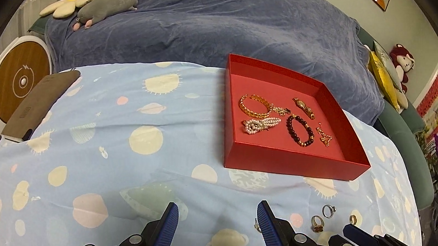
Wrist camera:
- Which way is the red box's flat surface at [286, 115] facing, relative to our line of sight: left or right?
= right
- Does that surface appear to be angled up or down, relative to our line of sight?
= up
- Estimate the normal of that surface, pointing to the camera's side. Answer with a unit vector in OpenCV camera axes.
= [0.17, -0.70, -0.70]
